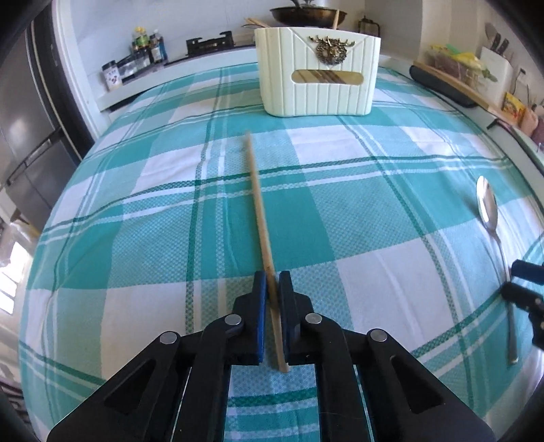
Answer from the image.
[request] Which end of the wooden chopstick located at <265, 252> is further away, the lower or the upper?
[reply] upper
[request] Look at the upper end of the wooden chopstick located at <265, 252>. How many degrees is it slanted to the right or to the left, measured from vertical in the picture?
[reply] left by 9 deg
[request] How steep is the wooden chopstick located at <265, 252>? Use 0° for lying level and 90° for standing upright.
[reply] 0 deg
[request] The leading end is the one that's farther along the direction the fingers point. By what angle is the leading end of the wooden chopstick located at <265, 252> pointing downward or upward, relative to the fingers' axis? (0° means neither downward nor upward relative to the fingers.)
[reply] up by 38 deg
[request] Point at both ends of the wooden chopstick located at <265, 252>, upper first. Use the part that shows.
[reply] <248, 131> and <285, 372>
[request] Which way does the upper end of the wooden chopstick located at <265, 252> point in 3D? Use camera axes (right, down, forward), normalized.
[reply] [-0.15, -0.79, 0.60]
